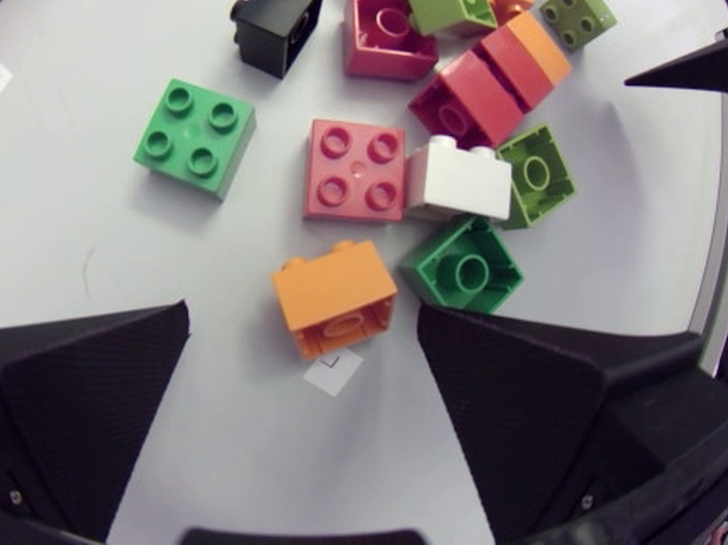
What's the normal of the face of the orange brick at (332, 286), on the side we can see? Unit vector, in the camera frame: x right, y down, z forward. [0.05, -0.36, -0.93]
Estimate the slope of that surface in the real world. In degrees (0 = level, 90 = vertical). 26°
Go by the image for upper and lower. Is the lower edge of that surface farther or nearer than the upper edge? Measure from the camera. Nearer
